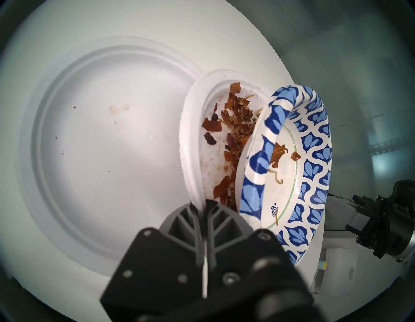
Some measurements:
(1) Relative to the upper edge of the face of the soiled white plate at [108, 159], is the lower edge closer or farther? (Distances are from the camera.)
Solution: Closer
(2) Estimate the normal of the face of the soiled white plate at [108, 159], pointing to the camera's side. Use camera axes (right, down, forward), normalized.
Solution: [0.63, -0.17, -0.76]
